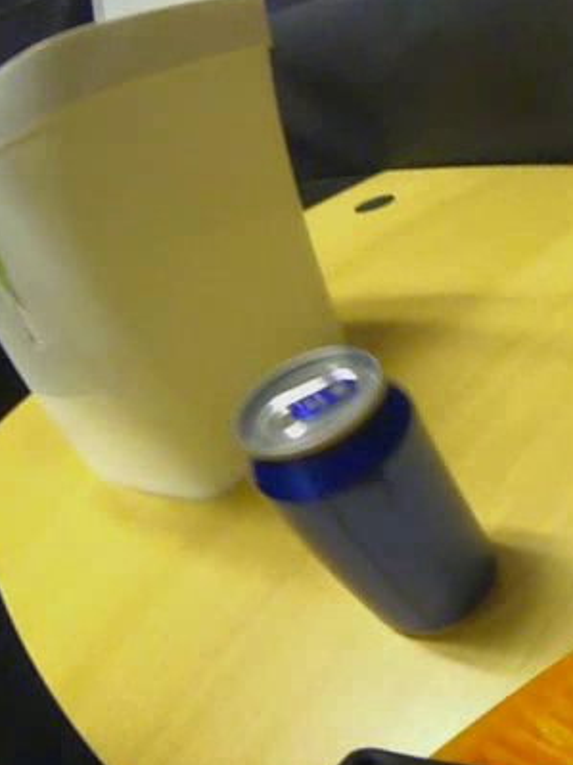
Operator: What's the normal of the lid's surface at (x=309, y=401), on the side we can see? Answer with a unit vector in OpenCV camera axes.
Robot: (-0.44, -0.72, -0.53)
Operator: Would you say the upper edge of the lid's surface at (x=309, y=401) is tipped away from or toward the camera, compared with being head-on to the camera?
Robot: Away
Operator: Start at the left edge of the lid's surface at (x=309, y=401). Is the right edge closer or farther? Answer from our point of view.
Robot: Closer
